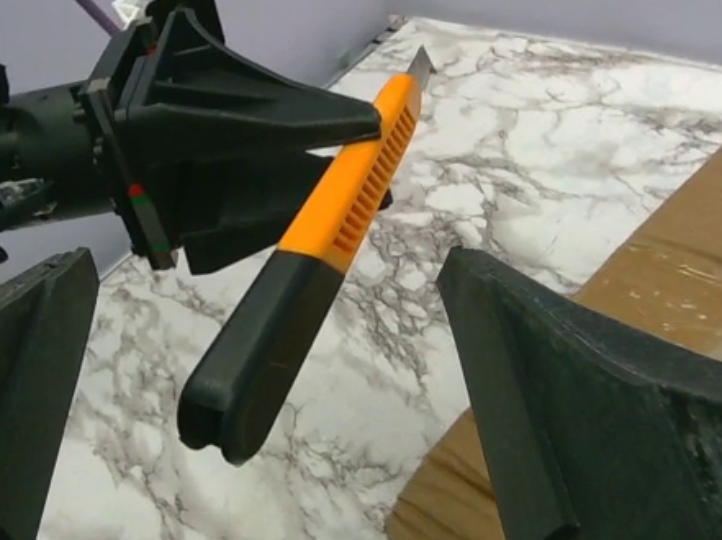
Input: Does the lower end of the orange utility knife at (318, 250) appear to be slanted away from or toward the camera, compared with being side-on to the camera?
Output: toward the camera
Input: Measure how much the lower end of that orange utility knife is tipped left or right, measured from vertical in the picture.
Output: 30° left
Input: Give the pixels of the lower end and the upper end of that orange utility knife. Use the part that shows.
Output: (200, 454) and (431, 54)
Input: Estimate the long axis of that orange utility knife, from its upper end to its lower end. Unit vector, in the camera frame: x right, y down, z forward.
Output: x=-0.37, y=0.72, z=-0.59
